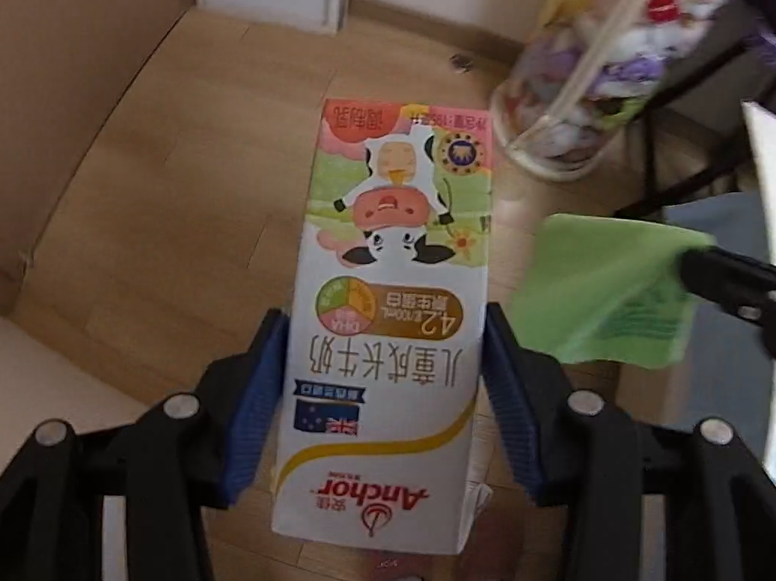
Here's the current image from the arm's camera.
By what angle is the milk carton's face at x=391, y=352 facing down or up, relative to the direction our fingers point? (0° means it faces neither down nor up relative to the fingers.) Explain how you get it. Normal (right, down, forward): (-0.02, -0.13, -0.99)
Fingers: (-0.02, -0.44, 0.90)
Result: up by 34 degrees
